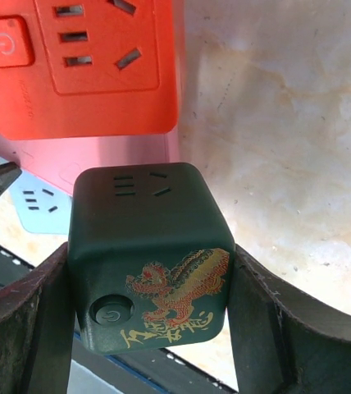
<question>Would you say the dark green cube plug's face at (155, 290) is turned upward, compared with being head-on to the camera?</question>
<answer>nope</answer>
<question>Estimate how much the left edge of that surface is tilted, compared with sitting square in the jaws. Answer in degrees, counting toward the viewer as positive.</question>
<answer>9</answer>
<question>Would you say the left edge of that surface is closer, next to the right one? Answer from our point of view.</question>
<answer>yep</answer>
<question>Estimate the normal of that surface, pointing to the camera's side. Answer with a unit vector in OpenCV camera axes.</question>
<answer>[0.18, 0.47, -0.86]</answer>
